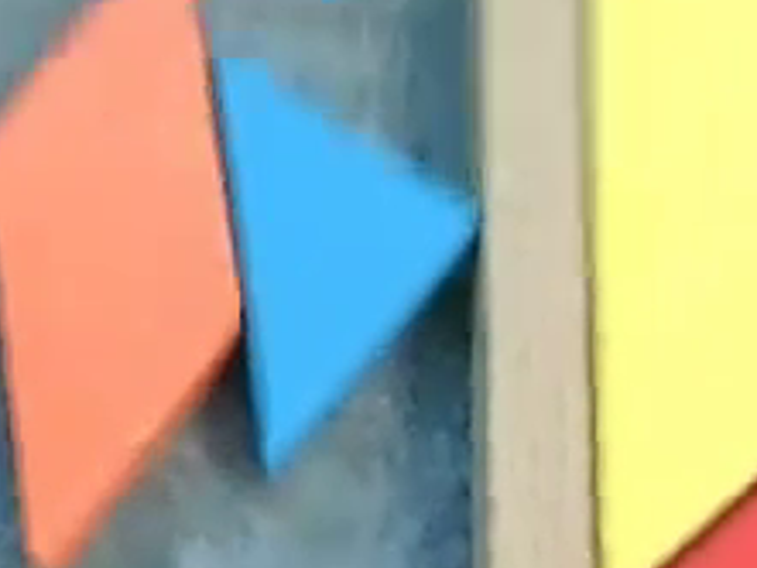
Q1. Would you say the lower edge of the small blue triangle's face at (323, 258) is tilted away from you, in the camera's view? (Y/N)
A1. N

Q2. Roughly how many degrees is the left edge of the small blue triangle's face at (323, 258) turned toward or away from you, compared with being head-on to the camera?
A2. toward by 3 degrees

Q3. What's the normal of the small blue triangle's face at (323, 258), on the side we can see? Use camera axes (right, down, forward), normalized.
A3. x=0.08, y=-0.39, z=-0.92

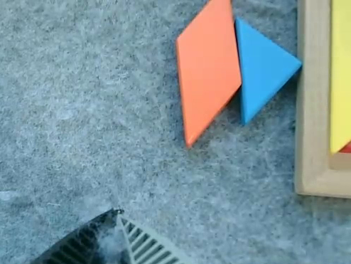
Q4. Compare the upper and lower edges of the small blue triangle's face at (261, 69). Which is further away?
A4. upper

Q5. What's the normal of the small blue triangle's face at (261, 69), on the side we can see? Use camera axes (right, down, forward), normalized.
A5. x=-0.01, y=-0.28, z=-0.96

